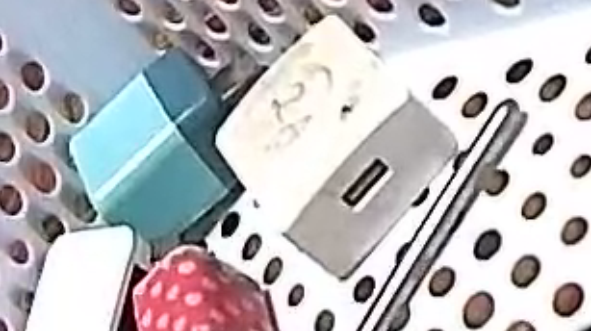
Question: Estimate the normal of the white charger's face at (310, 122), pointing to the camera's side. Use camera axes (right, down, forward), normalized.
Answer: (-0.66, -0.46, -0.59)

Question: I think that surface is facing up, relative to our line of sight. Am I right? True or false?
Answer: True

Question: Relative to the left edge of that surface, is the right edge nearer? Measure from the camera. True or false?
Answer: True

